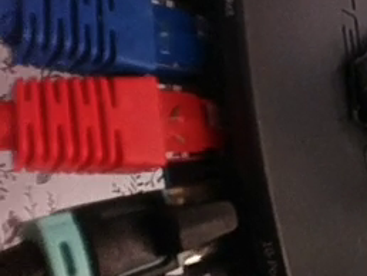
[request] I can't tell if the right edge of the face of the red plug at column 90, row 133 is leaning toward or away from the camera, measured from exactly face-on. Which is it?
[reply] Away from the camera.
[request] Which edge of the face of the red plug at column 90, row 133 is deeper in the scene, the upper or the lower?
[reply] The upper edge.
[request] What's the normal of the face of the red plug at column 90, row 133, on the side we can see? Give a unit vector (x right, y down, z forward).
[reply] x=0.48, y=-0.19, z=-0.86
